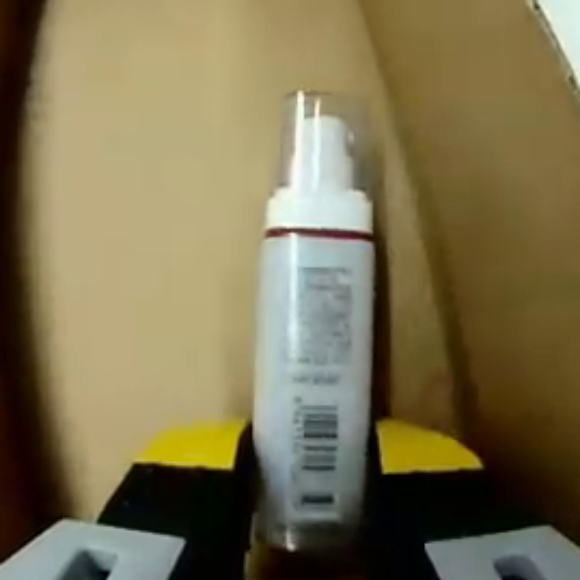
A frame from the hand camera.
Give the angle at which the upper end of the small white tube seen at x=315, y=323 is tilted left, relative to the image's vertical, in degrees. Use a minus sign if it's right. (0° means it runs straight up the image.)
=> -2
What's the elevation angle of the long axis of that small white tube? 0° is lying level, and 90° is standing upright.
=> 7 degrees
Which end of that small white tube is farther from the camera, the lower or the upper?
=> Upper
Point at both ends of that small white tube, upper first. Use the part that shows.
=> x=323, y=93 and x=305, y=551
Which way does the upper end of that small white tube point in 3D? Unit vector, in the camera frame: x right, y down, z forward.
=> x=0.05, y=-0.98, z=0.20
